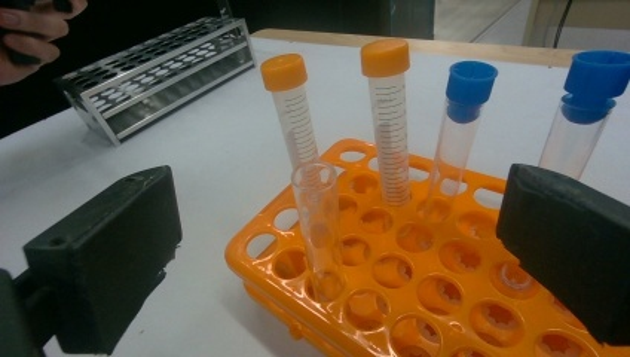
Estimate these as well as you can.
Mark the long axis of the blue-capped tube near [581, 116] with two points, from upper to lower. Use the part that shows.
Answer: [606, 51] and [559, 175]
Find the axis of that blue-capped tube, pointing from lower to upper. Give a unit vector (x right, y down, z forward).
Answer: [-0.22, -0.73, -0.64]
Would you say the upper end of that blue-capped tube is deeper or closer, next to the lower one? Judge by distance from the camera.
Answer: Closer
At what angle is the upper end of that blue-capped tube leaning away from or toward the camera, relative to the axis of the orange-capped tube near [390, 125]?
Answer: 5° toward the camera
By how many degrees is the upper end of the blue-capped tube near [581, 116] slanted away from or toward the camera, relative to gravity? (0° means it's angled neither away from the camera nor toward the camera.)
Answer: 2° toward the camera
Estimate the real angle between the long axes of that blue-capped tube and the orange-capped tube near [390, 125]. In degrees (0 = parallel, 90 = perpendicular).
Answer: 5°
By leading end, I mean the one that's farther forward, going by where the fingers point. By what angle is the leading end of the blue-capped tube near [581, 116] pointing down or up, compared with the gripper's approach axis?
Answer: 67° down
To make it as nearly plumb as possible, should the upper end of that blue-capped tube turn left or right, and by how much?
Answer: Turn it 1° right
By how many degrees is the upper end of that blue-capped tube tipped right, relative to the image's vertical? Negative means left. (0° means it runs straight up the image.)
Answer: 21
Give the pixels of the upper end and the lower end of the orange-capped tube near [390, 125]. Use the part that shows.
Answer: [383, 40] and [396, 205]
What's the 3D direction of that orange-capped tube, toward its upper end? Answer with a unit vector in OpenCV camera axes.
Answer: [-0.20, -0.80, -0.57]
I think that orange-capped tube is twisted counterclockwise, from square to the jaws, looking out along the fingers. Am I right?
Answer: Yes
